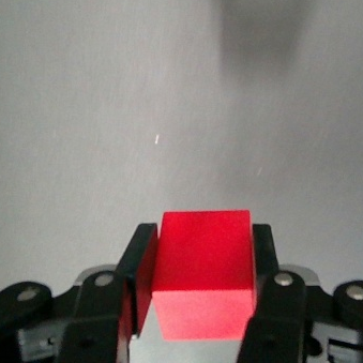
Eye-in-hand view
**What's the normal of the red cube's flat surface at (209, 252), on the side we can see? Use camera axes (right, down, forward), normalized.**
(-0.13, -0.69, -0.71)

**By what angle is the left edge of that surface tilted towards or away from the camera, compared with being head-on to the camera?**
6° away from the camera

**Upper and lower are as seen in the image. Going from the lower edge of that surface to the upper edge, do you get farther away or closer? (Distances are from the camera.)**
farther away

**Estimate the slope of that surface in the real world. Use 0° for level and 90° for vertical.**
82°

